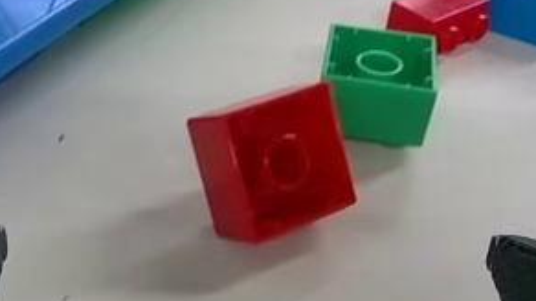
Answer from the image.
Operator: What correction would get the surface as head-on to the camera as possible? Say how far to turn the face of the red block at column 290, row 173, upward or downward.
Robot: Turn it upward by 8 deg
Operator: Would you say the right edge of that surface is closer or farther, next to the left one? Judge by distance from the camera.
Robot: Farther
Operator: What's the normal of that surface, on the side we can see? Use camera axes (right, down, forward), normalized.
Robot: (0.40, 0.09, -0.91)
